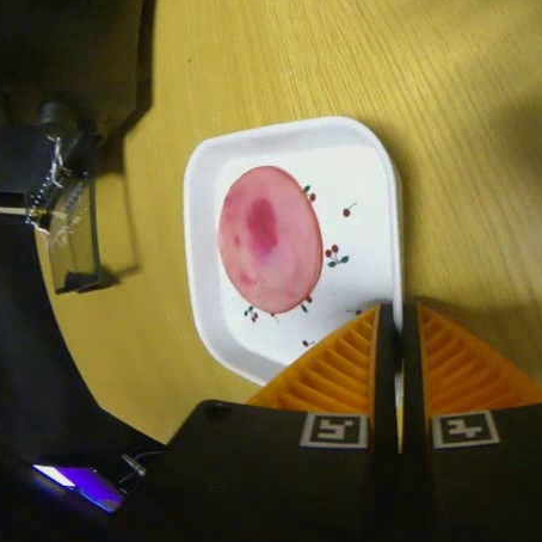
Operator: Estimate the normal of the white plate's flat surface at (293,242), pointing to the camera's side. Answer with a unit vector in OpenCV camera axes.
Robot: [-0.70, 0.20, -0.68]
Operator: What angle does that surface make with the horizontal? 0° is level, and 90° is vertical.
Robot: 2°
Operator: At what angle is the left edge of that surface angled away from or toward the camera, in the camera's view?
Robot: 42° away
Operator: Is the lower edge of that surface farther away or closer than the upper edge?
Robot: Farther away
